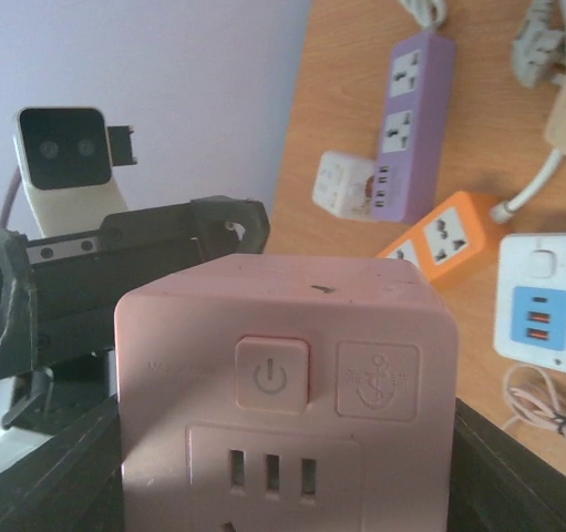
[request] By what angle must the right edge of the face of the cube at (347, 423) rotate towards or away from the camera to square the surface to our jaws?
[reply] turn it 9° away from the camera
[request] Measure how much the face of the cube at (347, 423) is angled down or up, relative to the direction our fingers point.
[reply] 23° up
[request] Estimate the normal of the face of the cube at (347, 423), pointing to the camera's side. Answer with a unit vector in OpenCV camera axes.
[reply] (-0.16, 0.06, -0.99)
